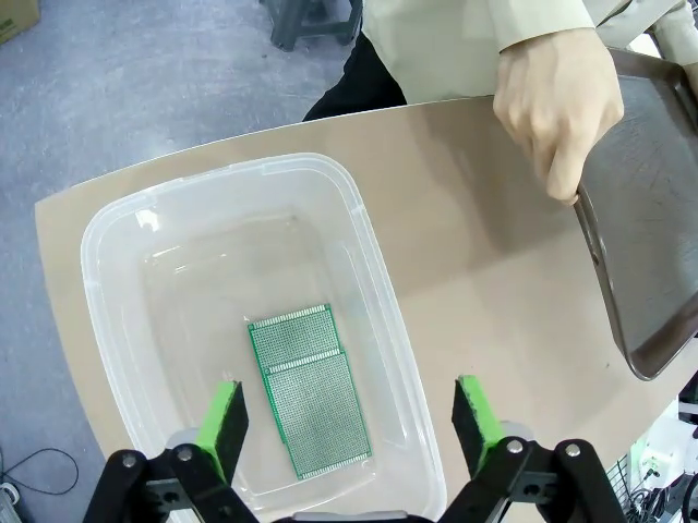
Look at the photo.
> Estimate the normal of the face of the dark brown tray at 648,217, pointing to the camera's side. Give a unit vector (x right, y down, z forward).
[0.25, -0.18, -0.95]
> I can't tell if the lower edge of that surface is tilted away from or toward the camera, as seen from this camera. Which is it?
toward the camera
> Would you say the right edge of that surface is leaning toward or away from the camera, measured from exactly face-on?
away from the camera
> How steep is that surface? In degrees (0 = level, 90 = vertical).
5°
